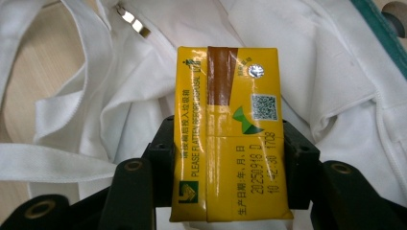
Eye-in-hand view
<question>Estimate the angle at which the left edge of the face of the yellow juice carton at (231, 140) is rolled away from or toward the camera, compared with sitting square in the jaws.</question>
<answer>1° away from the camera</answer>
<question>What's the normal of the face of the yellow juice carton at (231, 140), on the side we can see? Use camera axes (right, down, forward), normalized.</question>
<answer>[0.00, -0.19, -0.98]</answer>
